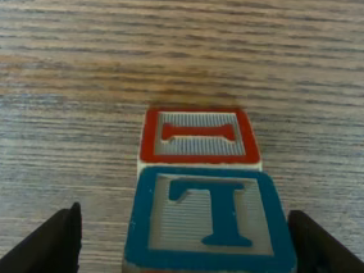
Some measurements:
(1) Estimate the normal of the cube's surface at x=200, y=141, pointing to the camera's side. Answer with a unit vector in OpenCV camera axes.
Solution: x=0.00, y=-0.87, z=-0.50
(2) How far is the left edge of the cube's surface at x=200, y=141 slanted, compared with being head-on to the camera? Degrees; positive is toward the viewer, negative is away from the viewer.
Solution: 2
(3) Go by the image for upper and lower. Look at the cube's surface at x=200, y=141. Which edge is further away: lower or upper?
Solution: upper
